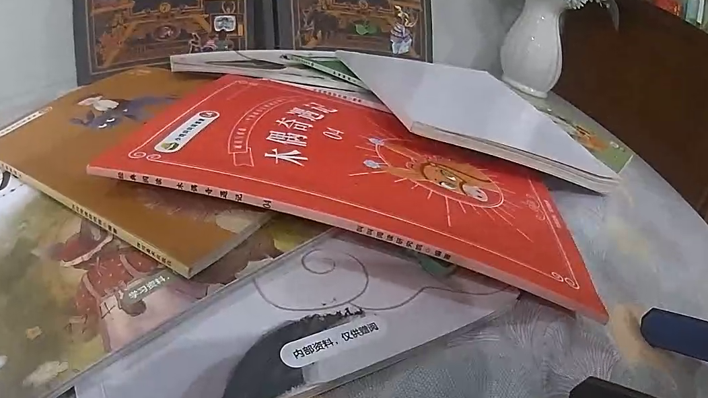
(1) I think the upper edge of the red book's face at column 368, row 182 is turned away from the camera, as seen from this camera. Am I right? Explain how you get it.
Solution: Normal (right, down, forward): (0.24, -0.85, -0.47)
Result: yes
